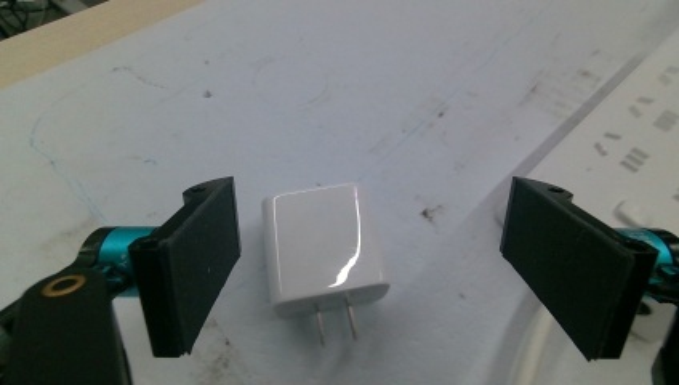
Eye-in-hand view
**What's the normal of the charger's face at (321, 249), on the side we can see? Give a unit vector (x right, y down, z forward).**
(0.04, -0.55, -0.84)

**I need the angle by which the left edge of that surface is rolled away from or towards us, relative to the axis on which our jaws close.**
towards by 2°

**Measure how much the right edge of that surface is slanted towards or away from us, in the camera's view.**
0°

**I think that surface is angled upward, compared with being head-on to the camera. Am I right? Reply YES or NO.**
YES

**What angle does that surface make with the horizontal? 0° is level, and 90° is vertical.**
1°

